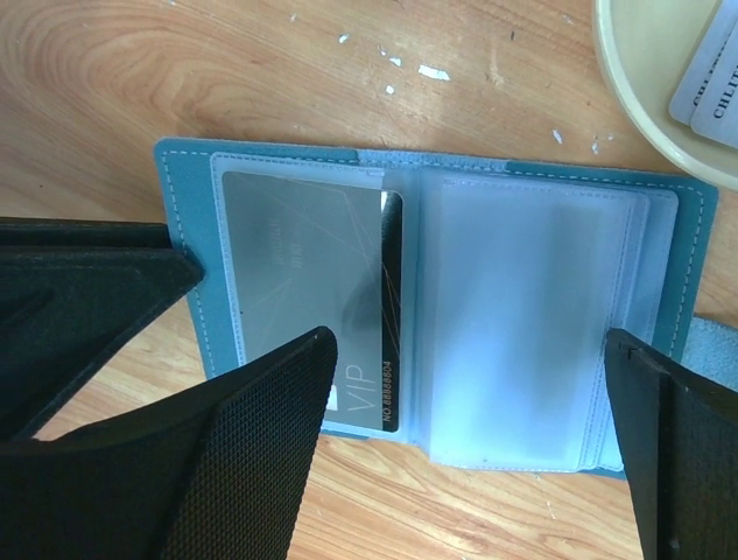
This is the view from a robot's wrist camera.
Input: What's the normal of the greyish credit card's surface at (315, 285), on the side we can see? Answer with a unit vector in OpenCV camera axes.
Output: [-0.32, 0.36, -0.88]
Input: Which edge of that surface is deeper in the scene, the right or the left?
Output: The left edge
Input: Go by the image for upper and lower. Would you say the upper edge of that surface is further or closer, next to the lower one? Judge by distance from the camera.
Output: Closer
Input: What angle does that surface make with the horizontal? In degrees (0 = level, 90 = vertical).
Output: 1°
